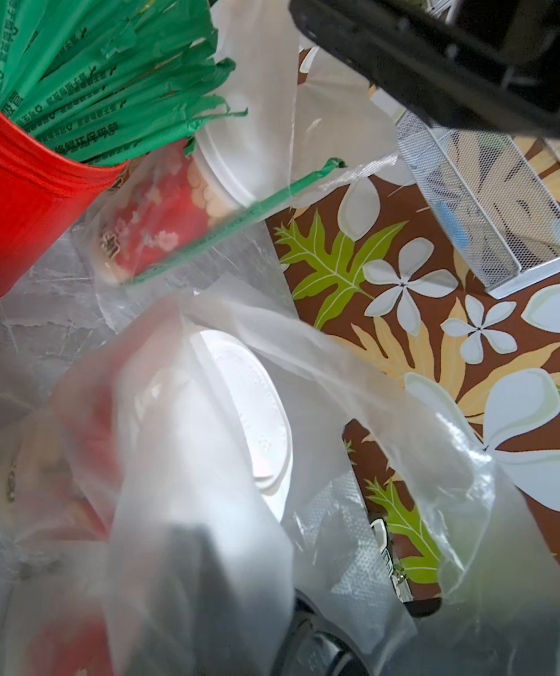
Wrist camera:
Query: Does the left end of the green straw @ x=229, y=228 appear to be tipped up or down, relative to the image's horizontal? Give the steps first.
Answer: Ends: left x=129, y=287; right x=344, y=161
Result: down
